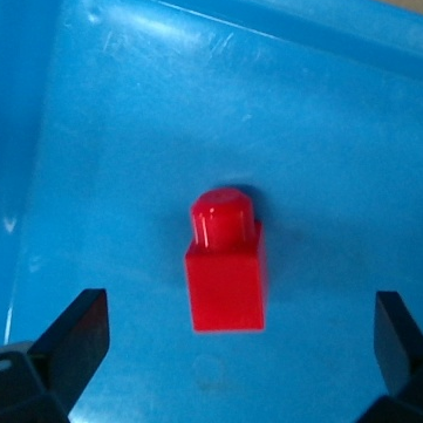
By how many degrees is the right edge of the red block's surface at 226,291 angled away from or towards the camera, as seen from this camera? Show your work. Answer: Normal (right, down, forward): (-0.15, 0.38, -0.91)
Result: Towards the camera by 8 degrees
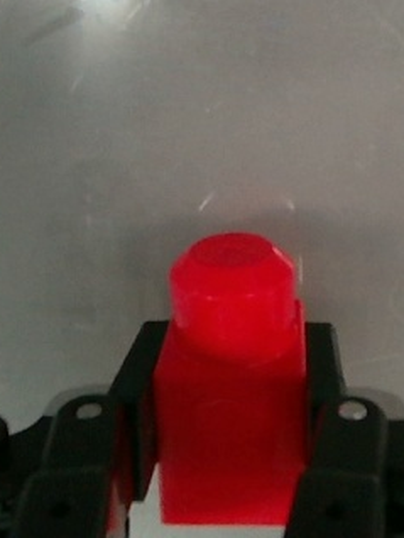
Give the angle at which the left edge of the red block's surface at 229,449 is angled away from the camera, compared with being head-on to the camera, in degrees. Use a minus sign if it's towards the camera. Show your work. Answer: Normal (right, down, forward): (-0.13, 0.30, -0.95)
Result: 6
